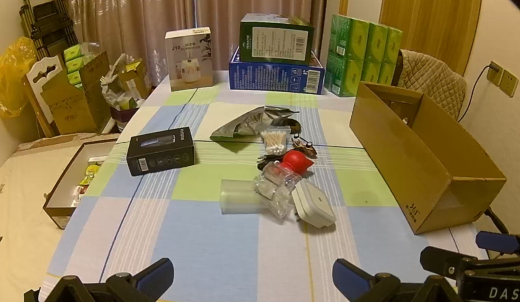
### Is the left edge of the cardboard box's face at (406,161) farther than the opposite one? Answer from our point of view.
yes

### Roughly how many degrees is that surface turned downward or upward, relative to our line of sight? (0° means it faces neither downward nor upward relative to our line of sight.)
2 degrees down

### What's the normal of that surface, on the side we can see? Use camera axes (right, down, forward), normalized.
[-0.99, 0.07, -0.08]

